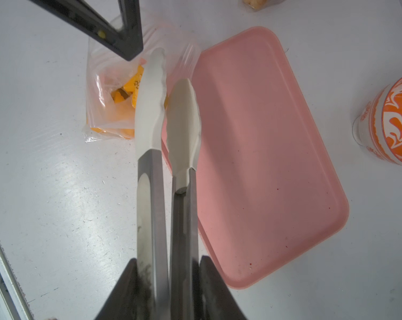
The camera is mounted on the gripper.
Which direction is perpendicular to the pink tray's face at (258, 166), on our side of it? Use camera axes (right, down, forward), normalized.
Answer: (0.32, -0.07, -0.94)
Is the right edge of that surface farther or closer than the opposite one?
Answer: farther
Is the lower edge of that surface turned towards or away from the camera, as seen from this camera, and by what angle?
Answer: towards by 3 degrees
